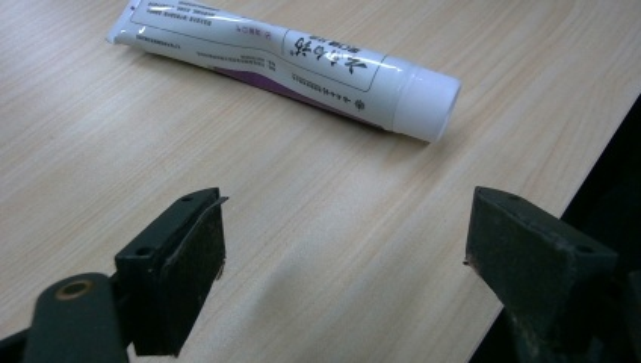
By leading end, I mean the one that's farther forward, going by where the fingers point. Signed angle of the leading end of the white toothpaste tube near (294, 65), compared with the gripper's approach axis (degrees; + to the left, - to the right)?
63
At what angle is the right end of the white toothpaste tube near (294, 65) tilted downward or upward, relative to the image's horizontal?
17° downward
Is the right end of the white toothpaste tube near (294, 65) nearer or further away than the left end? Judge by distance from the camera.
Nearer
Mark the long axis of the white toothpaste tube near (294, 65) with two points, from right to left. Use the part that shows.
(451, 113) and (109, 10)
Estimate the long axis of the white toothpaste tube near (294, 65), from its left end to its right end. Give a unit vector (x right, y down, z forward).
[0.86, 0.38, -0.35]
